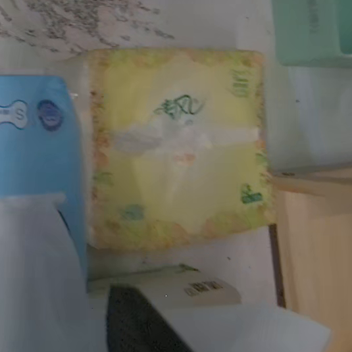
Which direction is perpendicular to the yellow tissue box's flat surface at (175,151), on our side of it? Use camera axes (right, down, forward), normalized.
[0.65, 0.13, -0.75]
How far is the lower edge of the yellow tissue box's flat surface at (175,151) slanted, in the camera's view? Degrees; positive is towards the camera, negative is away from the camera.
-7
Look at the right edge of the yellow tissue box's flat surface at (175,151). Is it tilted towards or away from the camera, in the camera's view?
away from the camera
